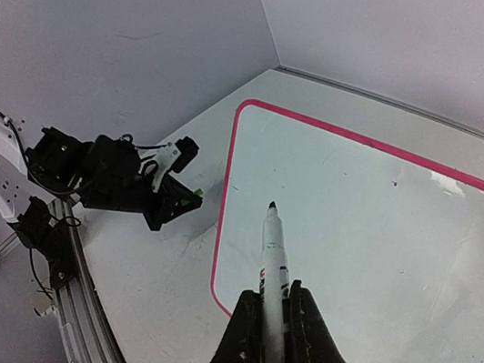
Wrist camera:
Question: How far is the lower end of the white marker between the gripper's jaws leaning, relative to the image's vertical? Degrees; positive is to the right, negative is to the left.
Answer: 1

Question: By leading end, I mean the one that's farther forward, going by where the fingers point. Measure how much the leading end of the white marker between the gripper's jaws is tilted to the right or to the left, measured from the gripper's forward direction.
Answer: 1 deg to the left

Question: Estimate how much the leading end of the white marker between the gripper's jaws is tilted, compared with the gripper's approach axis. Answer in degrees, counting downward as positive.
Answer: 7

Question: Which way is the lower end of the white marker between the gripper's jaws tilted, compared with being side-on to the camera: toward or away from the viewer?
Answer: toward the viewer

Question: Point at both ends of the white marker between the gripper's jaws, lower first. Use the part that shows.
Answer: (276,362) and (272,202)

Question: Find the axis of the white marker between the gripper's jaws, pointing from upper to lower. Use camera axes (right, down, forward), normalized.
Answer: [-0.08, 0.45, -0.89]

